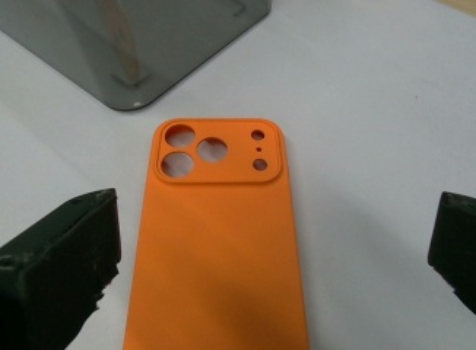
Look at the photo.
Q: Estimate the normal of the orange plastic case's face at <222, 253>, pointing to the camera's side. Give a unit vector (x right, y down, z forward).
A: (0.04, -0.49, -0.87)
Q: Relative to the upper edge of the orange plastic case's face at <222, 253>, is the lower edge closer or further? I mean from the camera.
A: Closer
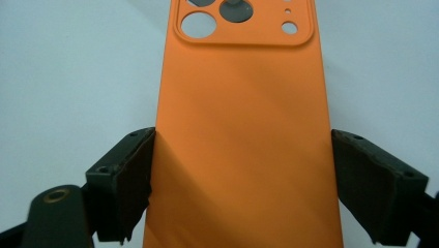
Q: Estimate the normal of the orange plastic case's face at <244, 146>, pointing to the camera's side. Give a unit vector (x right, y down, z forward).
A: (-0.03, -0.25, -0.97)
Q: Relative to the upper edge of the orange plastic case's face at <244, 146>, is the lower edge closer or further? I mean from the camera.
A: Closer
